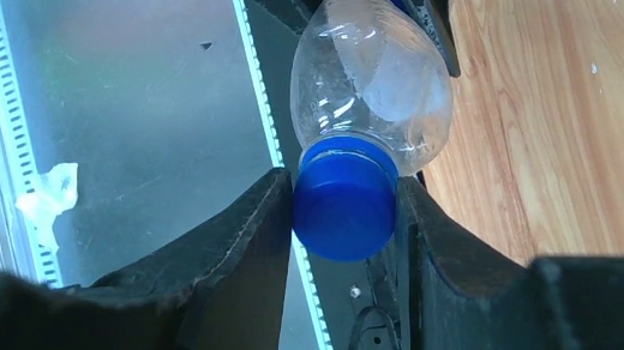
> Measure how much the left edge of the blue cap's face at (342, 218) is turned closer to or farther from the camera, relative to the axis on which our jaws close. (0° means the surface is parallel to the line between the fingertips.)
Farther by 3°
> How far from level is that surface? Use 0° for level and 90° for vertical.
26°
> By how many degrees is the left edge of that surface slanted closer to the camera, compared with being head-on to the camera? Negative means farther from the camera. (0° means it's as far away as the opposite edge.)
-7
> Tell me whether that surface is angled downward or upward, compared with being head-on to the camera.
Down
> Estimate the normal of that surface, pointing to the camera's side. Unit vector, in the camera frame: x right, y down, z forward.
[-0.16, 0.43, -0.89]
